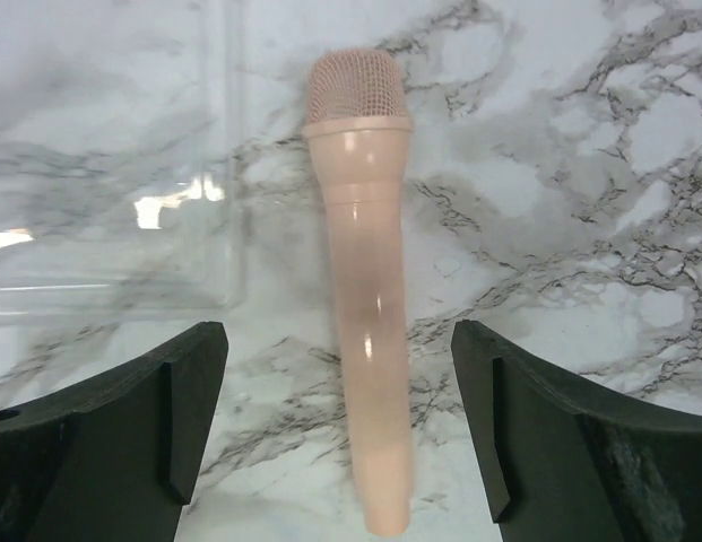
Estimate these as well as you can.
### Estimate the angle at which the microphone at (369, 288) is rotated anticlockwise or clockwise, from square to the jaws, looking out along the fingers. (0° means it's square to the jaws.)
anticlockwise by 5°

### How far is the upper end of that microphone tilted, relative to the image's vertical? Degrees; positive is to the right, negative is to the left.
-5

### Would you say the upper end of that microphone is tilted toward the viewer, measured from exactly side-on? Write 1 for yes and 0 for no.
1

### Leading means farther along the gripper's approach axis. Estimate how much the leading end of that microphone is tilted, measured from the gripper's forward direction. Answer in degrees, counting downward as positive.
-54

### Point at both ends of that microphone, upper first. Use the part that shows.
(348, 49) and (389, 536)

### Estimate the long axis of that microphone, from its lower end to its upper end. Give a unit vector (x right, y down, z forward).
(-0.09, -0.97, -0.23)

